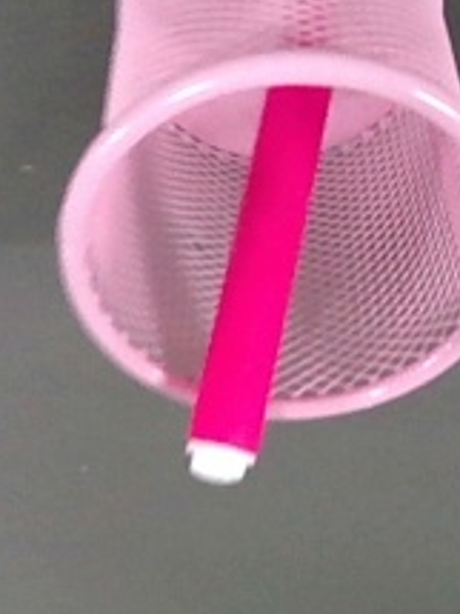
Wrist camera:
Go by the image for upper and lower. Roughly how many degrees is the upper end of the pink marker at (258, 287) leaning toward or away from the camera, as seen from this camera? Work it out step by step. Ends: upper (305, 84); lower (213, 483)
Axis, lower to upper (right, down, forward): [0.22, -0.92, 0.32]
Result: 20° away.
